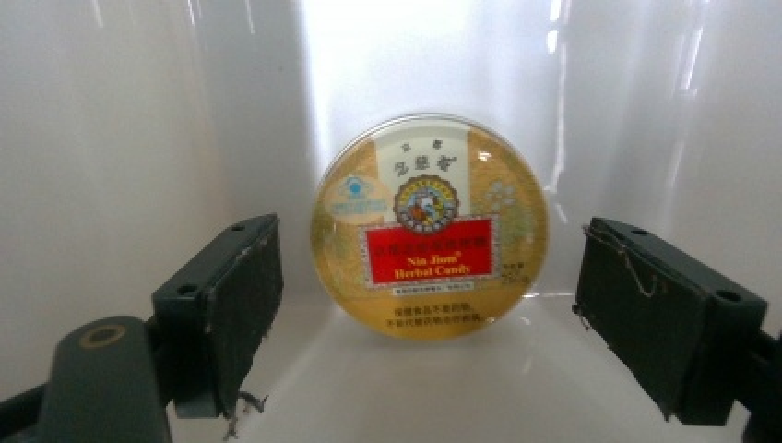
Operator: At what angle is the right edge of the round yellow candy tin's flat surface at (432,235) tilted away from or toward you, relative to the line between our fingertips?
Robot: Toward me by 1°
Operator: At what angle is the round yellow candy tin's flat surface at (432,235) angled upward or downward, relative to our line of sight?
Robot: Downward by 22°
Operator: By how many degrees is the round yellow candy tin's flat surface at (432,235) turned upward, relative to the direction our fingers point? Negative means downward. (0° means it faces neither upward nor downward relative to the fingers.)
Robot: -2
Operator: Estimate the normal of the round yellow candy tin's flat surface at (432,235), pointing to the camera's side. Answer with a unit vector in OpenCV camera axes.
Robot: (-0.01, 0.34, -0.94)
